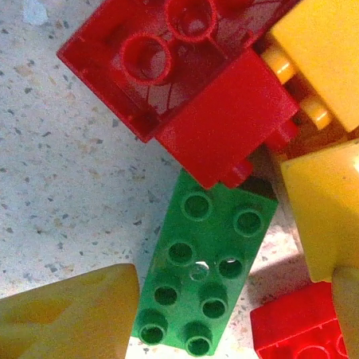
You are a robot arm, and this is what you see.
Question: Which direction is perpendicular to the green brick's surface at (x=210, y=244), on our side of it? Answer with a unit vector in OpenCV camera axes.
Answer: [-0.13, 0.30, -0.95]

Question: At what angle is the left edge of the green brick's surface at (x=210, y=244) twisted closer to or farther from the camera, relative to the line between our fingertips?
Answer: closer to the camera by 3°

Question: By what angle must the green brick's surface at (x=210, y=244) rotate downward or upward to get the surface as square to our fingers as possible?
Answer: turn it downward by 12°

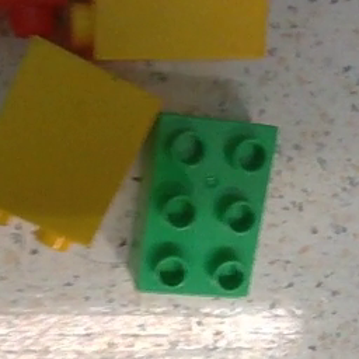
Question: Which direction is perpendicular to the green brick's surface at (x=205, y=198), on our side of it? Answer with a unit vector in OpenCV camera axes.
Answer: [0.24, 0.17, -0.96]

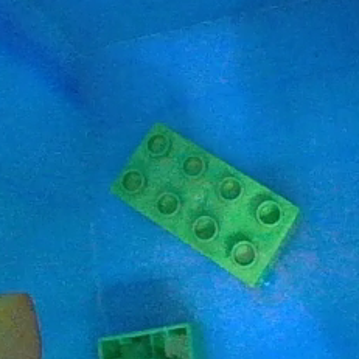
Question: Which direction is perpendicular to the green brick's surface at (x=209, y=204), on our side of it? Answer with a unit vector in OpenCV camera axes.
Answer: [-0.24, -0.19, -0.95]

